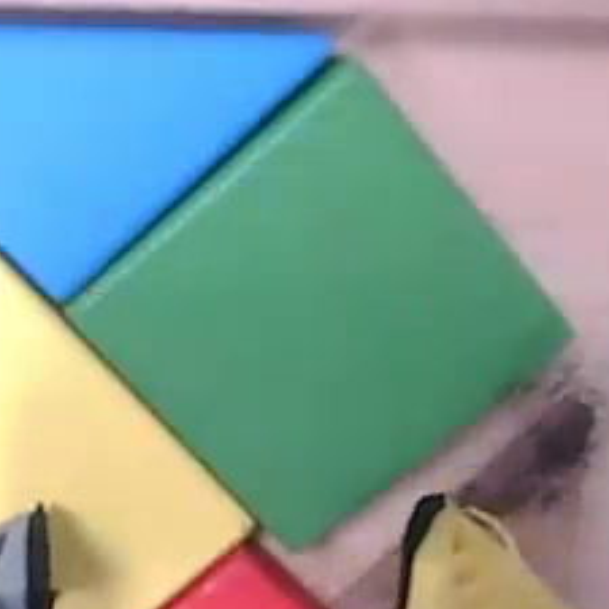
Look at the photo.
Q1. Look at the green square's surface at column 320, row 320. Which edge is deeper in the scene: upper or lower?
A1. lower

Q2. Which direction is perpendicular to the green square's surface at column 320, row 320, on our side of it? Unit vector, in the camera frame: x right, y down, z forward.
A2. x=0.22, y=0.31, z=-0.93

